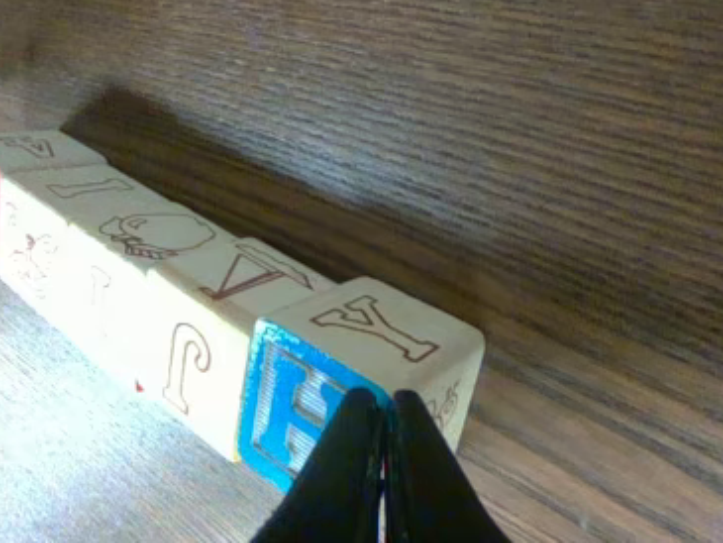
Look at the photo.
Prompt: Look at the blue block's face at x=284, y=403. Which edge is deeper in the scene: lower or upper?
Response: the lower edge

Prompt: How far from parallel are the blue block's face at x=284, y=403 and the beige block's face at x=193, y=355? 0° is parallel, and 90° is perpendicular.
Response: 1 deg

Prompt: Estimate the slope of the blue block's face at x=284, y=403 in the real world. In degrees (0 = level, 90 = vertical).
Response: 4 deg

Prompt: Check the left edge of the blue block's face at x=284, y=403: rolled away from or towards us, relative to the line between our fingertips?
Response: away from us

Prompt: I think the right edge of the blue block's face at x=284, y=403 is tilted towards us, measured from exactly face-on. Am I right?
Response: yes

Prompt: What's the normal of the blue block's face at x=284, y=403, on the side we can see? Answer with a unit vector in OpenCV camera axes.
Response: x=-0.58, y=0.16, z=-0.80

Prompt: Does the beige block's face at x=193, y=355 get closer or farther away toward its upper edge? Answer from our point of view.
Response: closer

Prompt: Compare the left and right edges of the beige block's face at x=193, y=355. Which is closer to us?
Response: the right edge

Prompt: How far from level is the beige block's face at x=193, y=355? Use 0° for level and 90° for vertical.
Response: 4 deg

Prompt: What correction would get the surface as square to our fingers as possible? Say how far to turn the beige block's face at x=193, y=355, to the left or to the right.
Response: turn it to the right by 36 deg

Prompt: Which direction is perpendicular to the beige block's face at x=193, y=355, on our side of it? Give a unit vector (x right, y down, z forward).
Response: x=-0.59, y=0.16, z=-0.79

